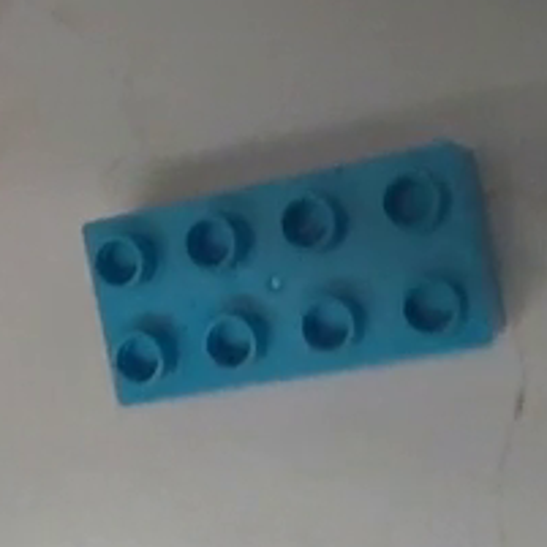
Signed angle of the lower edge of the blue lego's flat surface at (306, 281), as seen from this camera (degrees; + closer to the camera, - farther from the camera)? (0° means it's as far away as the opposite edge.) -4
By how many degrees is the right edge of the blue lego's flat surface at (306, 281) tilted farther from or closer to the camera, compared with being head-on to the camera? Closer by 16°
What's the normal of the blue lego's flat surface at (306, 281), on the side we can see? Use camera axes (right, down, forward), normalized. (-0.30, 0.06, -0.95)
